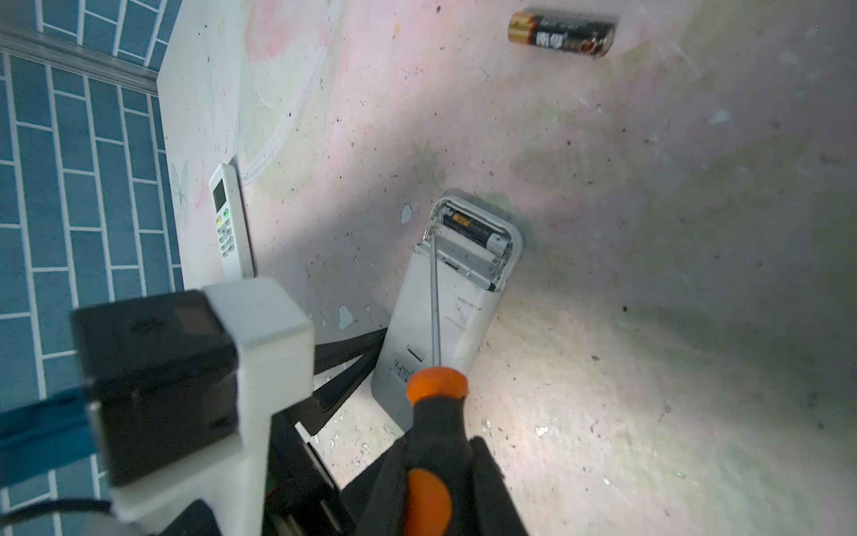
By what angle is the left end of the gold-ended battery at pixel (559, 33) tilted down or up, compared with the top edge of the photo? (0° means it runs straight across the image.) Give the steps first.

Ends: left (508, 27); right (613, 41)
Result: Up by 8°

